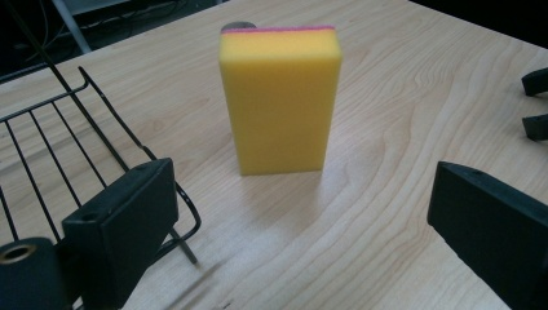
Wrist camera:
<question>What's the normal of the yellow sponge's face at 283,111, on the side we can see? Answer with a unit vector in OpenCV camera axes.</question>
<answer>x=0.06, y=0.77, z=-0.63</answer>
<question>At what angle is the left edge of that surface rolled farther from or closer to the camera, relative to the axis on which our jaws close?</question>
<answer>3 deg closer to the camera</answer>
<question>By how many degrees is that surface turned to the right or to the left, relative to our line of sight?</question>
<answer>6 deg to the right</answer>
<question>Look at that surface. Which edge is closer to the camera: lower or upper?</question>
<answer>The upper edge</answer>
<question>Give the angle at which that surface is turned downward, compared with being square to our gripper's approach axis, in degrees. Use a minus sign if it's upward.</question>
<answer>33</answer>
